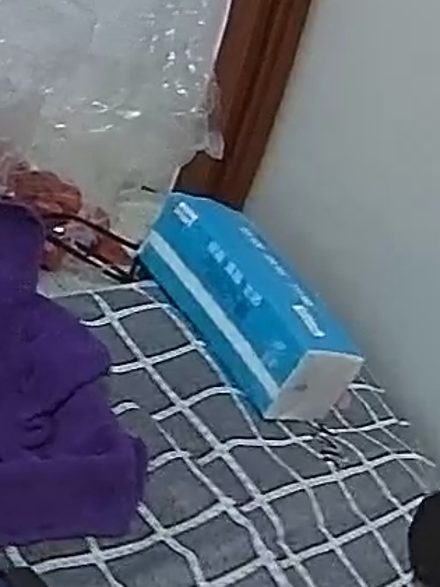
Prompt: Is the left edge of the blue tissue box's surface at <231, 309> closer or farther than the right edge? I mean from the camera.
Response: farther

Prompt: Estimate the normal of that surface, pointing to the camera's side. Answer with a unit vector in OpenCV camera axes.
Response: [-0.60, -0.08, -0.80]

